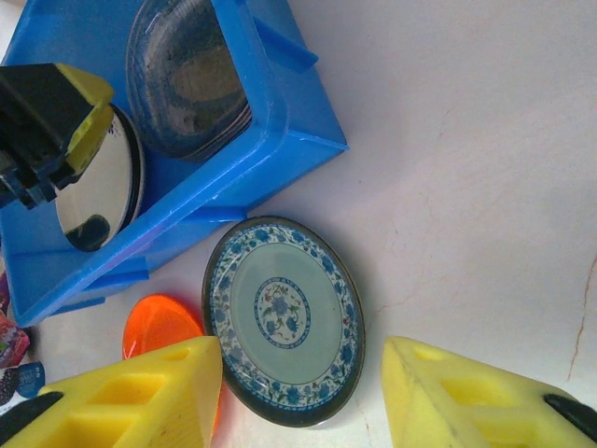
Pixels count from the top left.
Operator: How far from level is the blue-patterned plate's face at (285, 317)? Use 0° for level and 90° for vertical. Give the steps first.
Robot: Normal (right, down, forward): x=-0.59, y=0.03, z=-0.81
Up: x=-0.59, y=0.03, z=-0.81
Result: 0°
